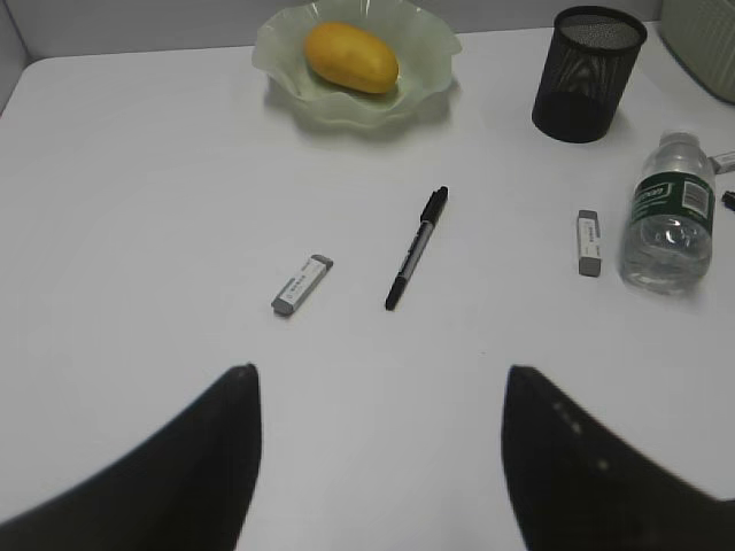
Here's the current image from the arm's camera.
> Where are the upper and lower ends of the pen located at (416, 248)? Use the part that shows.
(444, 186) and (388, 310)
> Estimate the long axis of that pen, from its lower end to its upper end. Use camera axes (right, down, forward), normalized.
[0.37, -0.74, 0.57]
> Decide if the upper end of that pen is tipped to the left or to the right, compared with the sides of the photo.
Right
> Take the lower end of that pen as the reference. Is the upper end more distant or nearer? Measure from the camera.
More distant
